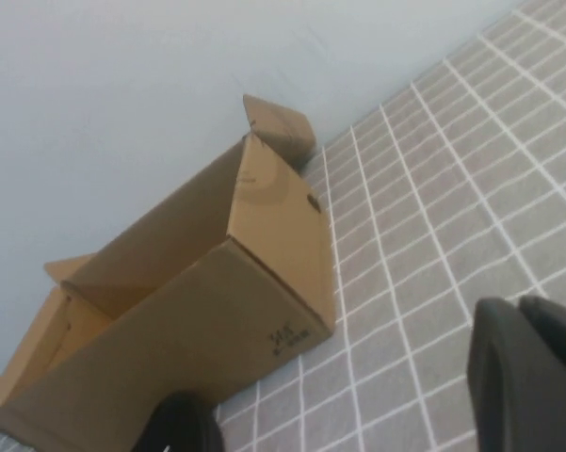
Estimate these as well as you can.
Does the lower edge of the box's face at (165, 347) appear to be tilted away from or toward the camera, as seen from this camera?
away
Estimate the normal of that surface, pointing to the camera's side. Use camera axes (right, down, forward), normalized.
[-0.01, 0.57, -0.82]
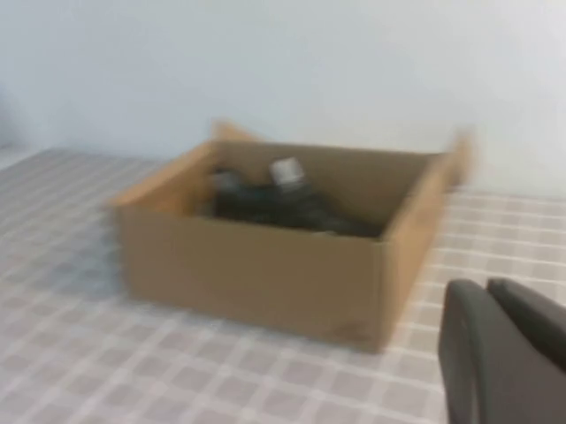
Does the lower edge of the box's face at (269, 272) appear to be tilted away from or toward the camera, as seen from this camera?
away
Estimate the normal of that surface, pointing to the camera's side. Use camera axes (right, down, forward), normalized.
[-0.44, 0.44, -0.78]
